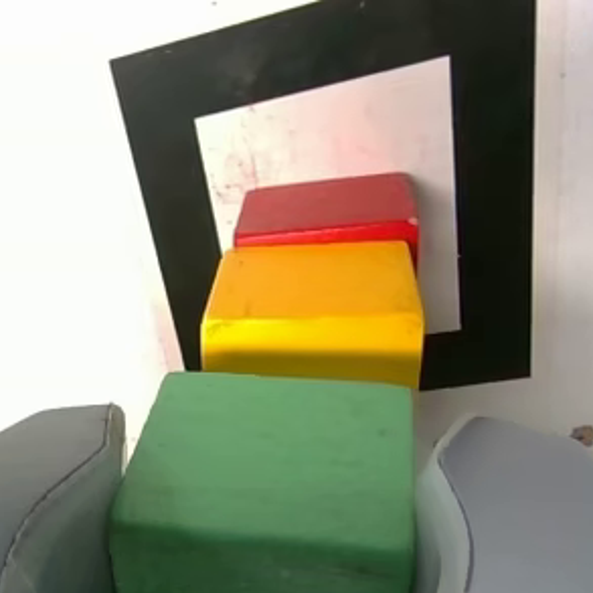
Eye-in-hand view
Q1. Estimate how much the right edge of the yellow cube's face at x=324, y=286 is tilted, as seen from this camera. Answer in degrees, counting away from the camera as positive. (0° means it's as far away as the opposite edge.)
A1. -2

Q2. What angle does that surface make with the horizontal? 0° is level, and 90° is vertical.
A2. 89°

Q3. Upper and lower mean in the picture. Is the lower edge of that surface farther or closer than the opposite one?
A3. closer

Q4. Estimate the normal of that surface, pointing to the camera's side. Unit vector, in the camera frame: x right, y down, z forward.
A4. [-0.03, -0.92, -0.40]

